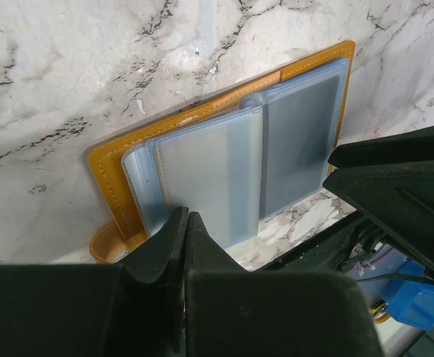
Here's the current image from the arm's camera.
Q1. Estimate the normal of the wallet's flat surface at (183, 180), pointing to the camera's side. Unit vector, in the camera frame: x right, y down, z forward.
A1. x=0.47, y=0.53, z=-0.70

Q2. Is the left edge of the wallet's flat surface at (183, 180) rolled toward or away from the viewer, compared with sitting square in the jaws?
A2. toward

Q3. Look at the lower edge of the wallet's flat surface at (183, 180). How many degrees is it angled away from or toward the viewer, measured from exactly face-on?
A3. away by 36 degrees

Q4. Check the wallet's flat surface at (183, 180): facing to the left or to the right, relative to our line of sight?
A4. right

